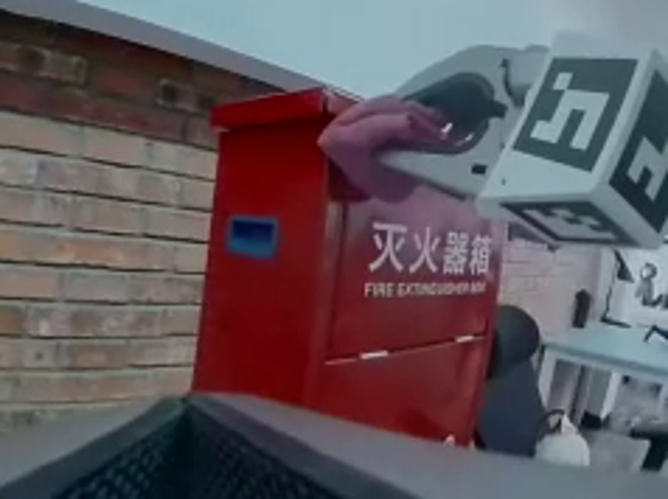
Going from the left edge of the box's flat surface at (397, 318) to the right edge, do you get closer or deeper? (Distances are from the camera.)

Deeper.

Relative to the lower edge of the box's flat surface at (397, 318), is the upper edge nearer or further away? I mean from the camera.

Nearer.

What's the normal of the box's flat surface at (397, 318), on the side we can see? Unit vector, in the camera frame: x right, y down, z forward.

x=0.70, y=0.13, z=-0.71

